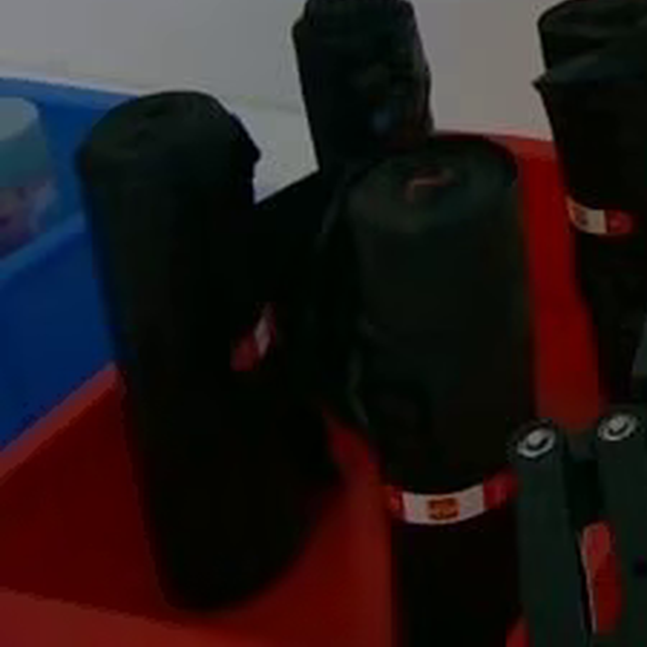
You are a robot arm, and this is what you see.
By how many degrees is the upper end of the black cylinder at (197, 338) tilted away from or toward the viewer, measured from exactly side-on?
toward the viewer by 38°
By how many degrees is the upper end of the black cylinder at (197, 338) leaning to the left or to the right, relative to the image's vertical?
to the left by 10°
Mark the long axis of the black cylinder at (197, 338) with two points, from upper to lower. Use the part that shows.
(154, 94) and (242, 598)
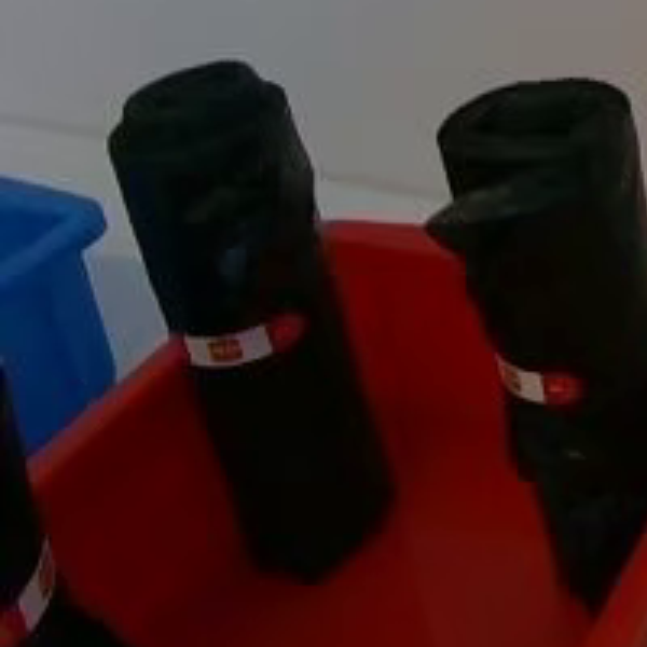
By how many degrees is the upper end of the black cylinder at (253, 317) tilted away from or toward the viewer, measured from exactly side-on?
toward the viewer by 37°
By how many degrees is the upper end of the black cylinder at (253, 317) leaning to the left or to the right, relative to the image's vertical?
to the left by 19°
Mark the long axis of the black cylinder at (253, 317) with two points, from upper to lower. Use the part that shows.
(168, 75) and (340, 566)
